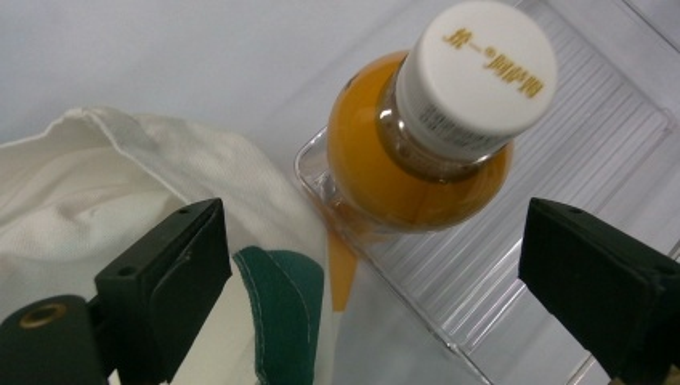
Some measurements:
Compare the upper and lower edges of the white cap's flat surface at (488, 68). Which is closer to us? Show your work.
Normal (right, down, forward): x=0.08, y=-0.16, z=-0.98
Result: Lower.
